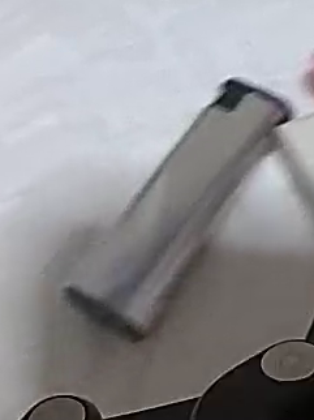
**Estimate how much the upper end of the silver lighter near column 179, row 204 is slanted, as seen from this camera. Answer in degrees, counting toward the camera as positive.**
-25

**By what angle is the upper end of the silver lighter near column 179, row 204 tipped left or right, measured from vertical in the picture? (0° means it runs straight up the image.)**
33 degrees right.

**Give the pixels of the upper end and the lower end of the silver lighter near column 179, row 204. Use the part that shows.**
column 261, row 85 and column 102, row 326

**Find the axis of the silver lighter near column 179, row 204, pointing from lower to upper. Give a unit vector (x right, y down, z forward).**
x=0.54, y=-0.75, z=0.38

